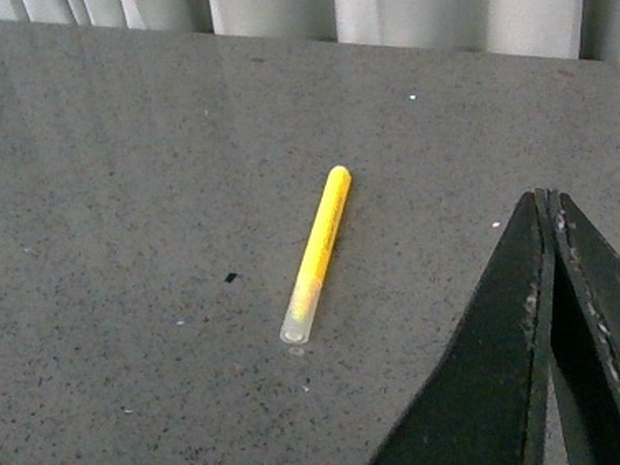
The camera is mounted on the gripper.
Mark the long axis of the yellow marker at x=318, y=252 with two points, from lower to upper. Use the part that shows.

x=292, y=343 and x=342, y=166

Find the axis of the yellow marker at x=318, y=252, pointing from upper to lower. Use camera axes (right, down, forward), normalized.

[-0.21, 0.74, -0.65]

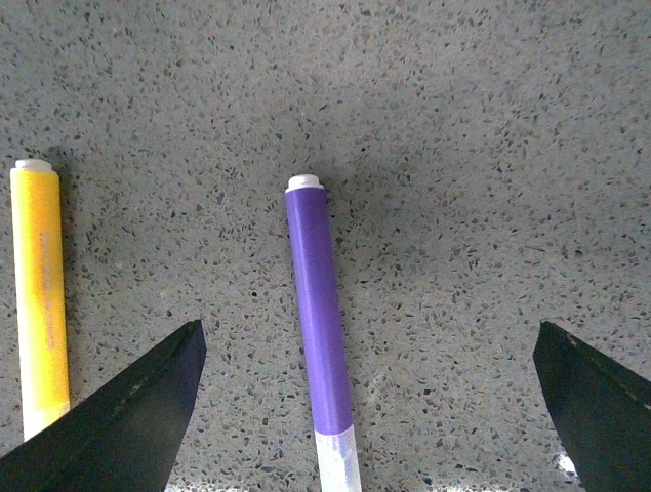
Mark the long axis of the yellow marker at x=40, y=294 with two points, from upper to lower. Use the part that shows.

x=34, y=159 and x=46, y=435

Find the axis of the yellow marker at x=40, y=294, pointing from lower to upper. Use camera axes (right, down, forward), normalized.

[-0.06, -1.00, 0.04]

